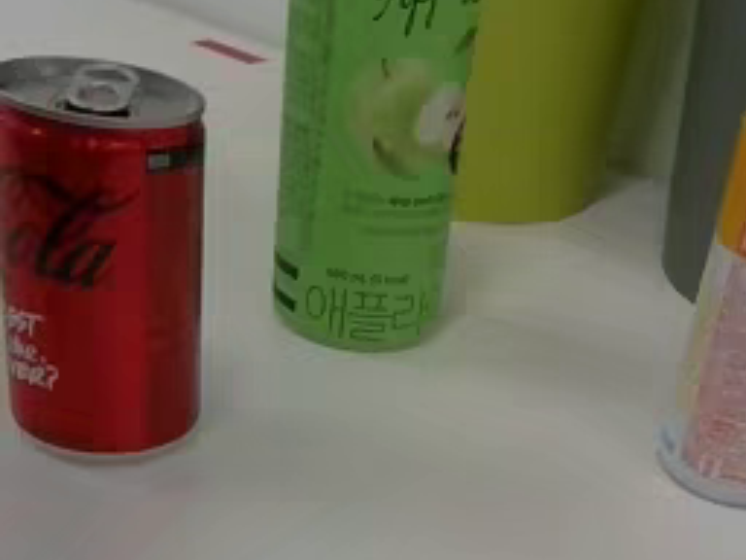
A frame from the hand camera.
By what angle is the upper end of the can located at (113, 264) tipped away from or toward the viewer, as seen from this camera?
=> 26 degrees toward.
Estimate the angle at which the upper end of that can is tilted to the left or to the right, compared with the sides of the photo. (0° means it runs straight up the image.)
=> 1 degree right.
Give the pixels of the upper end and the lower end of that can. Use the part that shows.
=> (118, 63) and (109, 455)
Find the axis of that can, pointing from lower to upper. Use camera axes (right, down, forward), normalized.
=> (0.16, -0.90, -0.42)
